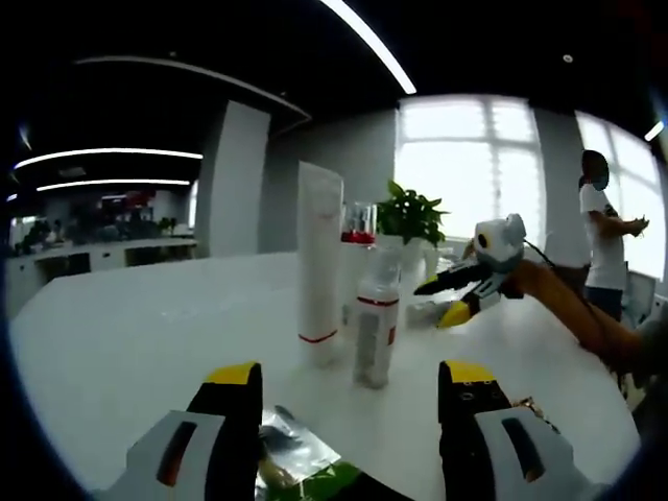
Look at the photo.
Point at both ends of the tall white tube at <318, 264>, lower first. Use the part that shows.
<317, 365> and <324, 162>
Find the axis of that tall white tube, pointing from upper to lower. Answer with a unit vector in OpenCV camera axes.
(-0.04, 1.00, 0.04)
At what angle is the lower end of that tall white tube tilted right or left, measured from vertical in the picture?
2° left.
